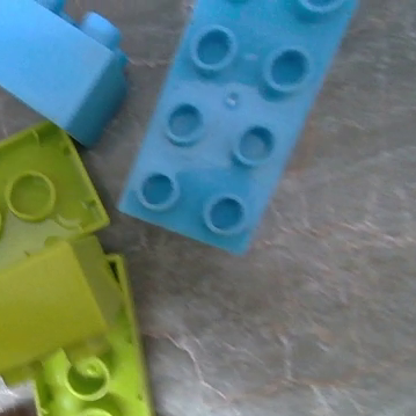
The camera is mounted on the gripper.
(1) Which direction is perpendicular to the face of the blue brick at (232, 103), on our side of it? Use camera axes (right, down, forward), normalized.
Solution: (0.09, -0.02, -1.00)
